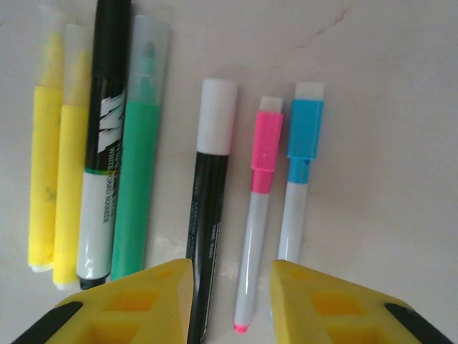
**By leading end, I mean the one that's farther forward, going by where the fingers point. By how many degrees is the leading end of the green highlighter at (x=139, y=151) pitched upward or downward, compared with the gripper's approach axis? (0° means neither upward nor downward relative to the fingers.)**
up by 73°

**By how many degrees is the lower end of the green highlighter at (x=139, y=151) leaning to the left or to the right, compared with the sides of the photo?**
left by 6°

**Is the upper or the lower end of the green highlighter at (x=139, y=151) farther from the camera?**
lower

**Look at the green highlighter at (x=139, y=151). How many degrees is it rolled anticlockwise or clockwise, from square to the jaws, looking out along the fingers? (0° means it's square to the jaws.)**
clockwise by 9°

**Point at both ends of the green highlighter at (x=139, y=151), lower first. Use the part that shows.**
(x=126, y=279) and (x=153, y=18)

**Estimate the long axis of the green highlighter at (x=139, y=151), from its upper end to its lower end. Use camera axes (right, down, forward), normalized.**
(-0.16, 0.97, 0.17)

